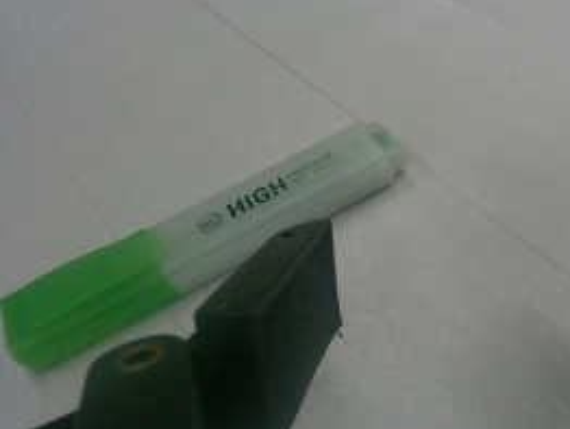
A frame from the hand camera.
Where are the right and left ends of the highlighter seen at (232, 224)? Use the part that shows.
(398, 139) and (1, 342)

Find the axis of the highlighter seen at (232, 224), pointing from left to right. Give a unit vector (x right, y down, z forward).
x=0.87, y=-0.49, z=0.05

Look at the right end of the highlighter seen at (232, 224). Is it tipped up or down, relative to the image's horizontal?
up

